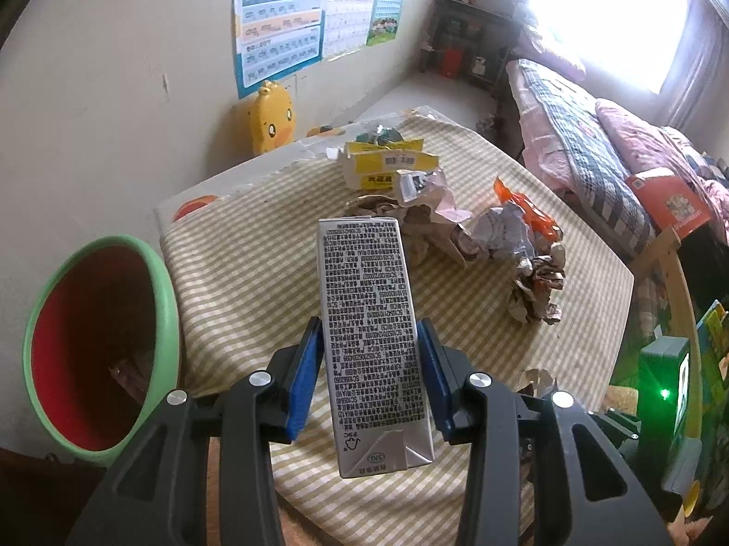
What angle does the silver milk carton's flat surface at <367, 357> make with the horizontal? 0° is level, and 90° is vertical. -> 10 degrees
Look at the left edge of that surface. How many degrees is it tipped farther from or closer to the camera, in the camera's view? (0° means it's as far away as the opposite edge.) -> closer by 6 degrees
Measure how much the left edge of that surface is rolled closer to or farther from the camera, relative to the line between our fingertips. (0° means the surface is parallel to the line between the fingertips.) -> closer by 6 degrees
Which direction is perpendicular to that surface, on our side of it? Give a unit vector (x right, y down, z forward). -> (0.09, -0.37, -0.92)
